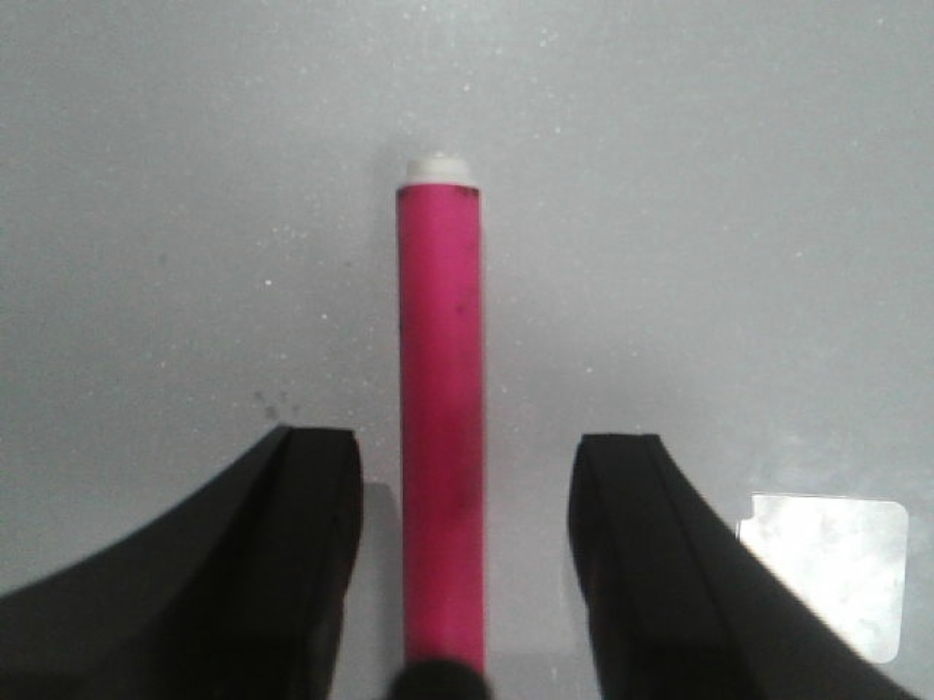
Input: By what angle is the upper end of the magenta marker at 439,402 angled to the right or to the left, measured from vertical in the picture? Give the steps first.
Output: Ends: upper 437,156; lower 442,673
Result: 1 degree left
